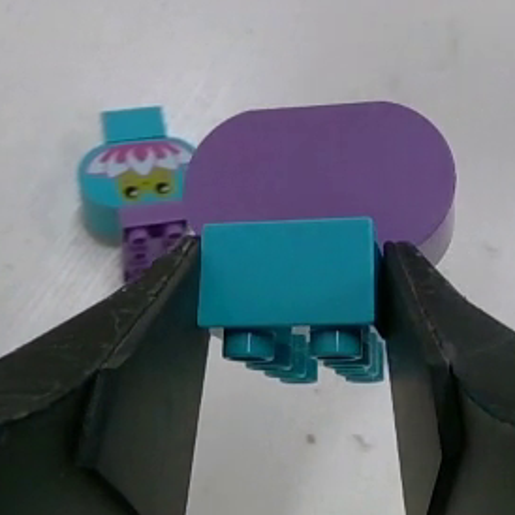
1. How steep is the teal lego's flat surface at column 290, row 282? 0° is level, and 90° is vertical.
23 degrees
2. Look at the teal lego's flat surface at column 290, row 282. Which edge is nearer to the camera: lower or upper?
the lower edge
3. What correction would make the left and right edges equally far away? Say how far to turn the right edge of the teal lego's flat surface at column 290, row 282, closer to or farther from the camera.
turn it farther from the camera by 10 degrees
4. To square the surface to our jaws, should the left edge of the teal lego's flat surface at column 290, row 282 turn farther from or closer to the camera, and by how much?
turn it closer to the camera by 7 degrees
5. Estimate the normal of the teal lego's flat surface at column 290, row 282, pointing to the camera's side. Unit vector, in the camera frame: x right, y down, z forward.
(-0.22, -0.25, -0.94)
